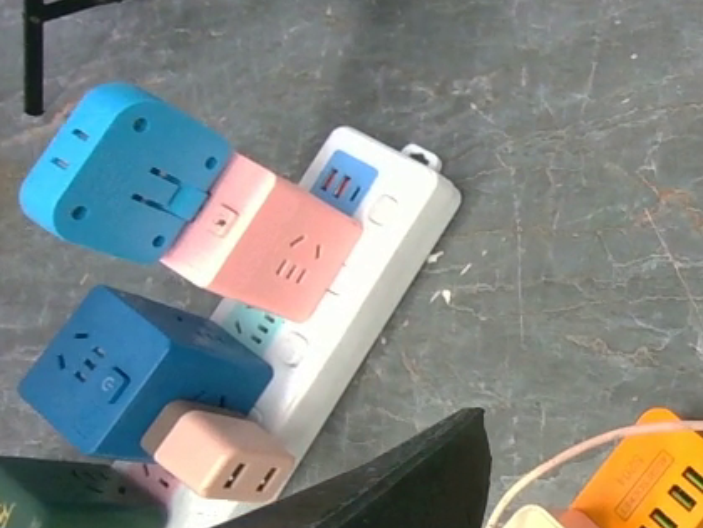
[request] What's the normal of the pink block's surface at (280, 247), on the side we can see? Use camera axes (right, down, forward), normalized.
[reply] x=0.61, y=0.40, z=-0.69
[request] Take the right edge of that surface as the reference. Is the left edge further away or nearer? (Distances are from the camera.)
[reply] nearer
